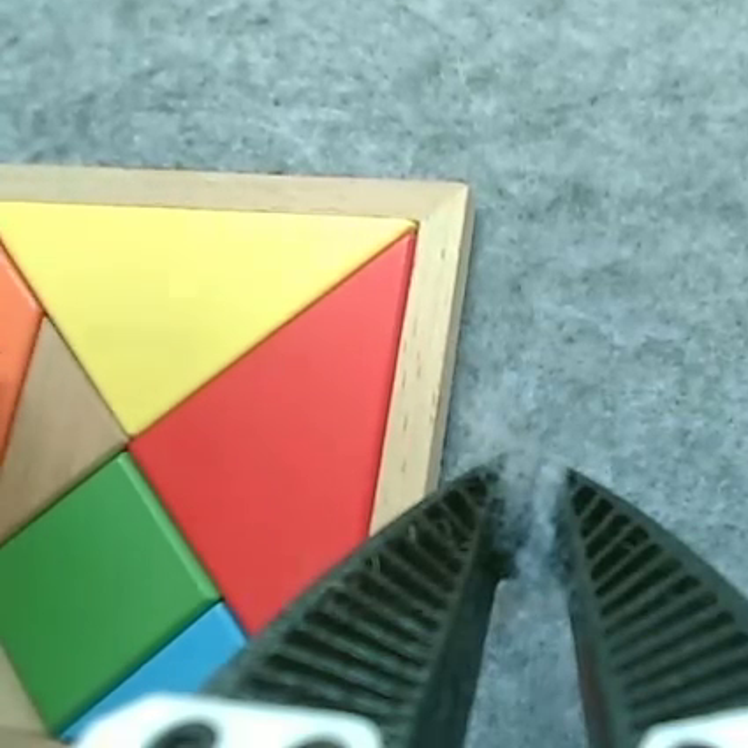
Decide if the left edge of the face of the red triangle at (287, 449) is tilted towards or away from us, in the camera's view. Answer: away
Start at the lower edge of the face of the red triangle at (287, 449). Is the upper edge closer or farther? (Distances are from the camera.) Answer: farther
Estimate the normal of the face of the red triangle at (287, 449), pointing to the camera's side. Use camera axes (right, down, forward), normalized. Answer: x=-0.27, y=-0.27, z=-0.93
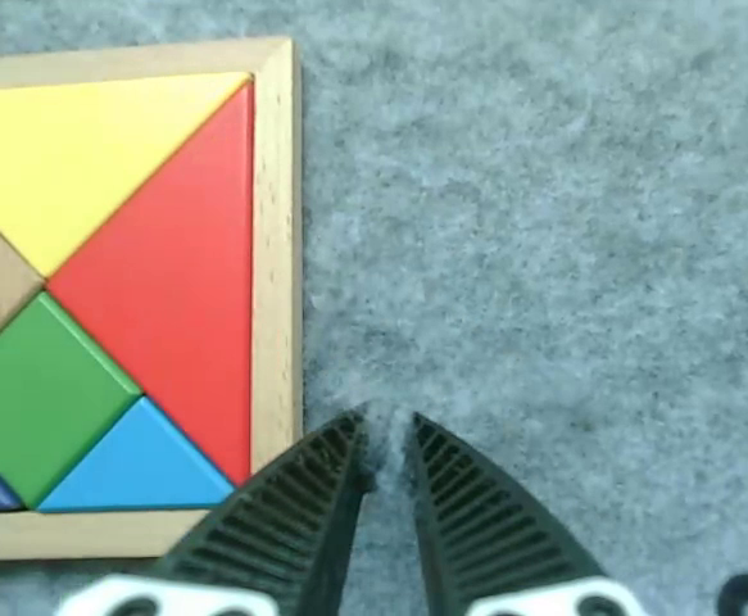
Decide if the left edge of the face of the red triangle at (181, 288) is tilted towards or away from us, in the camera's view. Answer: away
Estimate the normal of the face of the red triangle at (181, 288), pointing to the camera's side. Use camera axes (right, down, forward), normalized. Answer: x=-0.12, y=-0.15, z=-0.98
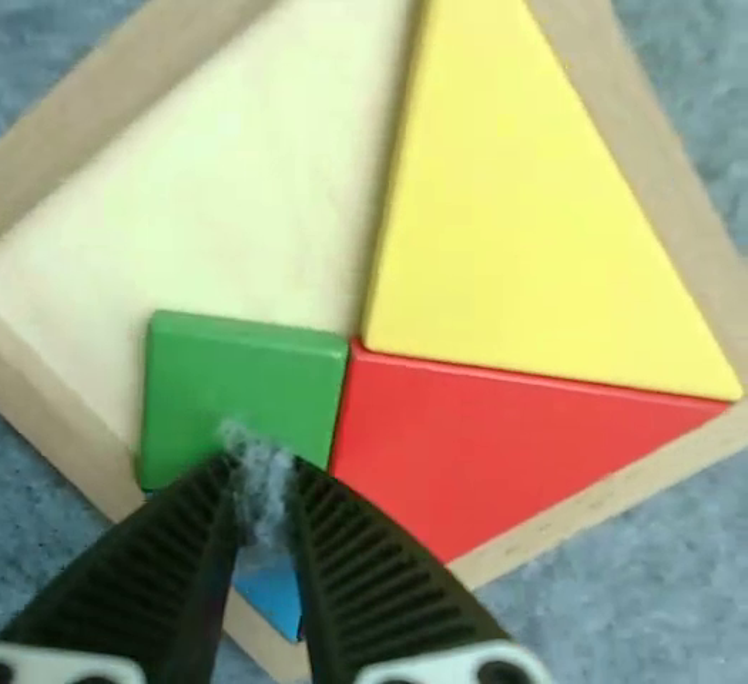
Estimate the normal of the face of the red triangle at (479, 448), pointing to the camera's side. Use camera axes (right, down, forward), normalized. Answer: x=0.05, y=0.45, z=-0.89
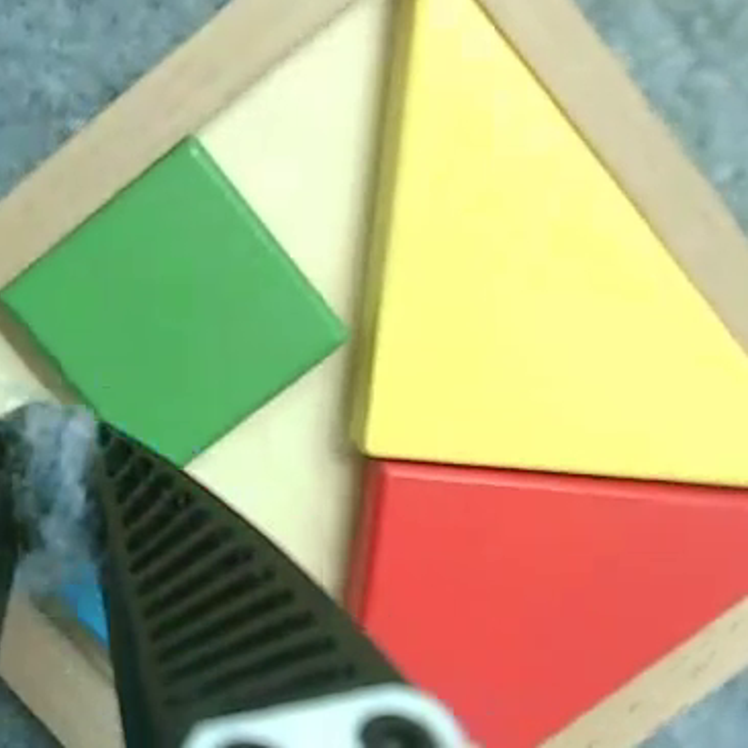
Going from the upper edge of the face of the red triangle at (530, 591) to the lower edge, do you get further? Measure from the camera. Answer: yep
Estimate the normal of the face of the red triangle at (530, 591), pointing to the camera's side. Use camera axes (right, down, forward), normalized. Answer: x=0.26, y=0.26, z=-0.93
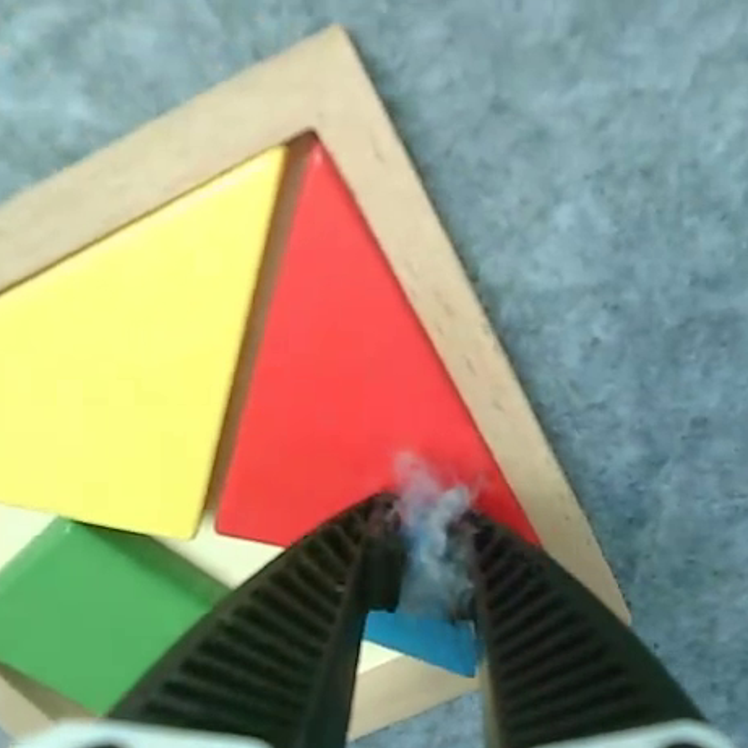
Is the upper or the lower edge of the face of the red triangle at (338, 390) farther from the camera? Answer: lower
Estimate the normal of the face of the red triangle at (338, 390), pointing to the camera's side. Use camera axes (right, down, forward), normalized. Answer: x=-0.03, y=0.47, z=-0.88
